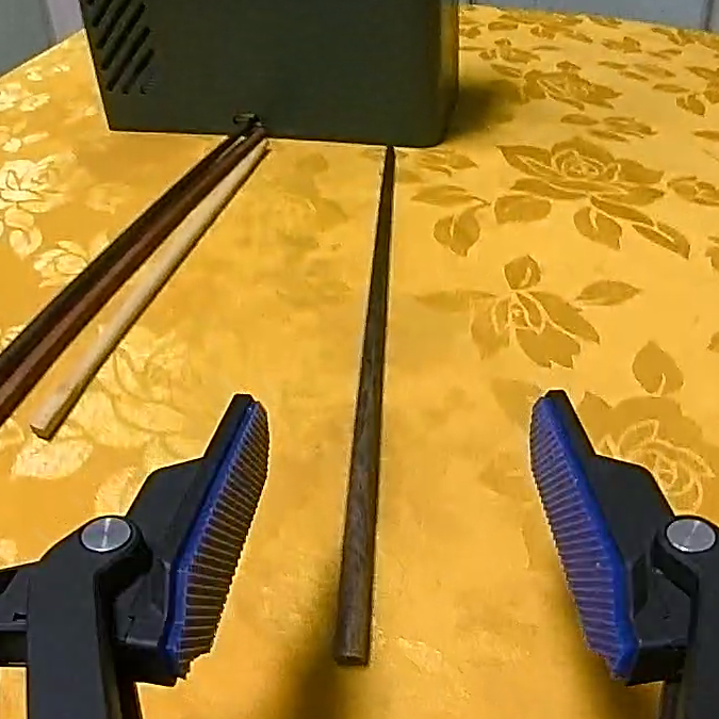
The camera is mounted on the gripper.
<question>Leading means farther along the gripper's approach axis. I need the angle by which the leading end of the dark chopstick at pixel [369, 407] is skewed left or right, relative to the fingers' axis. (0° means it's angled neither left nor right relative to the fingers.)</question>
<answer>Right by 1 deg</answer>
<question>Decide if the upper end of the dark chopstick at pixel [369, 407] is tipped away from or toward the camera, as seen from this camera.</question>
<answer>Away</answer>
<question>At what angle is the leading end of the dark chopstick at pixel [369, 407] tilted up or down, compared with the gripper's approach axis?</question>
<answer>Up by 19 deg</answer>
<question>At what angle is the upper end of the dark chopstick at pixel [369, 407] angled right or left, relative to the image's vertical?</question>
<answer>Right by 4 deg</answer>
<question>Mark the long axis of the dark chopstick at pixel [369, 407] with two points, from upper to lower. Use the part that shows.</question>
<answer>[390, 146] and [350, 665]</answer>
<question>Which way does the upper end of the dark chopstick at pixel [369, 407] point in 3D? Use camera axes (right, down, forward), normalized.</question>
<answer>x=0.07, y=-0.69, z=0.72</answer>
